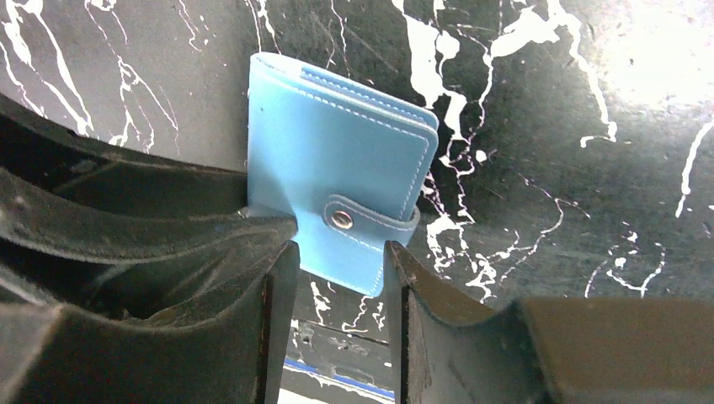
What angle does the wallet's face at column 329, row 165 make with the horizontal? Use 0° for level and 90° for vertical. 2°
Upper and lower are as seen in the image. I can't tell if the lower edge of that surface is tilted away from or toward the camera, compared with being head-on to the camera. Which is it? away from the camera
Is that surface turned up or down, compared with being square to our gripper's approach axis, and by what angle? 13° up
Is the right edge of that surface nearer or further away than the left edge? nearer
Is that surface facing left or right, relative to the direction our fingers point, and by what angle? 23° left
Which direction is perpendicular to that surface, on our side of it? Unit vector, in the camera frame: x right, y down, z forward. [-0.37, 0.55, -0.75]
